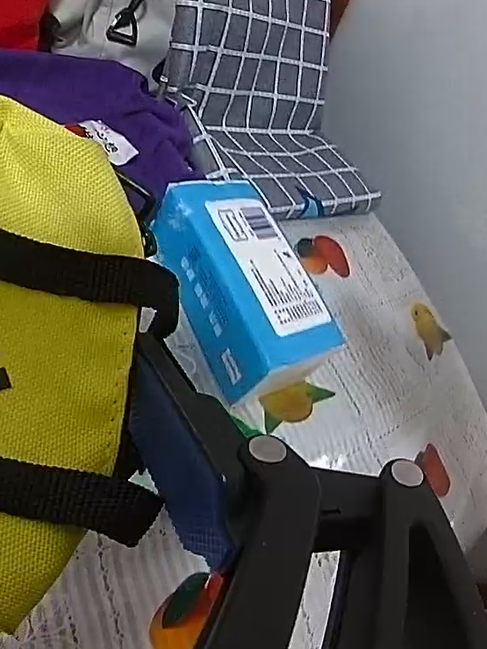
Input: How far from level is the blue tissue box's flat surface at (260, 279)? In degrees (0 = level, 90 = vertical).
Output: 2 degrees
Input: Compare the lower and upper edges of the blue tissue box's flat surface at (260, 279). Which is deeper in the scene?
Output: upper
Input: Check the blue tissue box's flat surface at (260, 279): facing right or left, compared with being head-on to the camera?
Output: right
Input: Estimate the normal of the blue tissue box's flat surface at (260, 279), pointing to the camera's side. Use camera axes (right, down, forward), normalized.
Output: x=0.53, y=-0.52, z=-0.67
